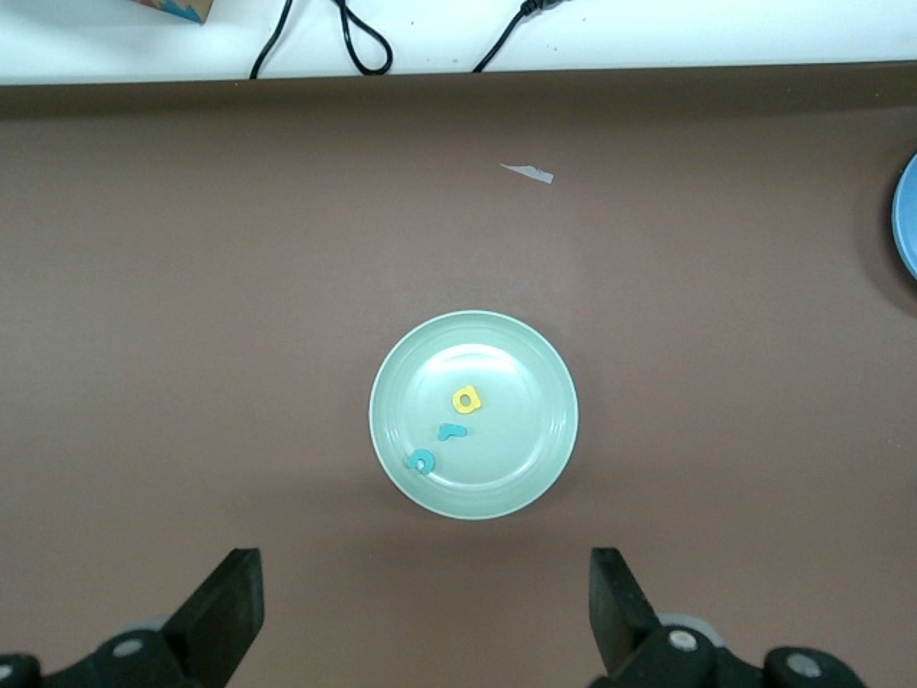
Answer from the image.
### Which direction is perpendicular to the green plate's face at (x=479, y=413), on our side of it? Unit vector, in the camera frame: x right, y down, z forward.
(-0.01, -0.06, -1.00)

